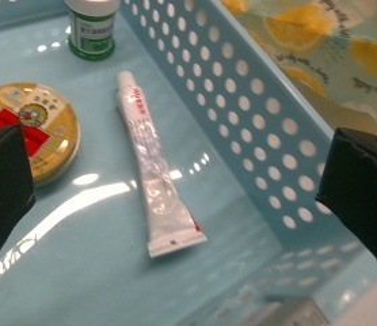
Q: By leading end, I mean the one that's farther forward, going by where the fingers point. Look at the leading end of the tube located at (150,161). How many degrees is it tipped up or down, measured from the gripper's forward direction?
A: 51° up.
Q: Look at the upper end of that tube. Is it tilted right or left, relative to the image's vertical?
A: Left.
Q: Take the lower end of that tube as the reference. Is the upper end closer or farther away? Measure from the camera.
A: Farther away.
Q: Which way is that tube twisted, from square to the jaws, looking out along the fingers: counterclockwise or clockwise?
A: Counterclockwise.
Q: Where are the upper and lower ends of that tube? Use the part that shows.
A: (122,71) and (178,250)
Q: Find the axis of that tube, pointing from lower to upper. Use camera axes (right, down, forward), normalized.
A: (-0.32, -0.89, 0.32)
